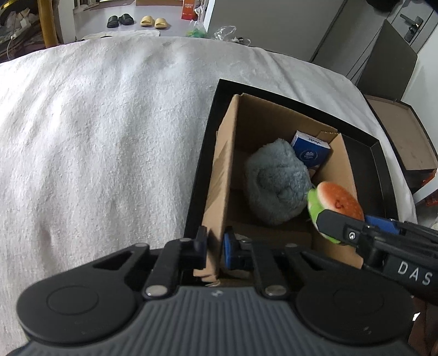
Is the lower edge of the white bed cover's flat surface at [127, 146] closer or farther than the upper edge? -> Closer
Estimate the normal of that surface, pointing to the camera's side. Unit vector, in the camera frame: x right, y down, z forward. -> [0.20, -0.49, -0.85]
